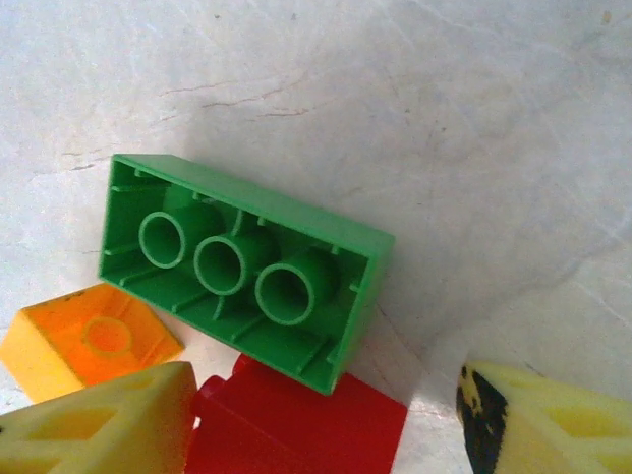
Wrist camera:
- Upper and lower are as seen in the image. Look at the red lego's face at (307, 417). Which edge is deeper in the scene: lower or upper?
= Upper
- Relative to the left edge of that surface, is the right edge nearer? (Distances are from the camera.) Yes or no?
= No
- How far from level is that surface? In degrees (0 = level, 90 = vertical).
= 84°
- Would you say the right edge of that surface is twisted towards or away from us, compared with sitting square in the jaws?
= Away
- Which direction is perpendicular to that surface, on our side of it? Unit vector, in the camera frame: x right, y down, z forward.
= [0.34, -0.85, -0.41]
